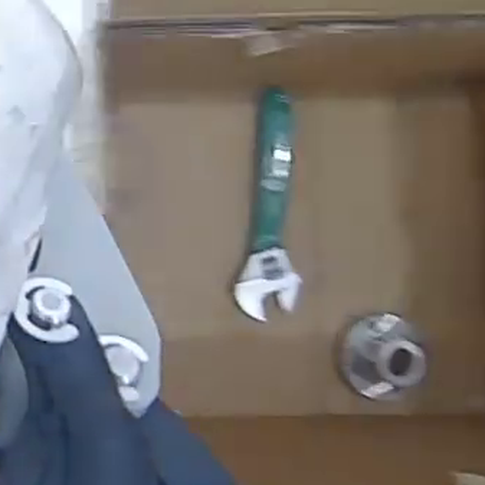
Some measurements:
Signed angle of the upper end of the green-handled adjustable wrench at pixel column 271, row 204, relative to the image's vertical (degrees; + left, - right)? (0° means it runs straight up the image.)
-3

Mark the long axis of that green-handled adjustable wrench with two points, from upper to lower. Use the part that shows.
column 276, row 88 and column 265, row 322

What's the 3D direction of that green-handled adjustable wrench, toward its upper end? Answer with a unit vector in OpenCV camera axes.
x=0.08, y=-1.00, z=-0.03

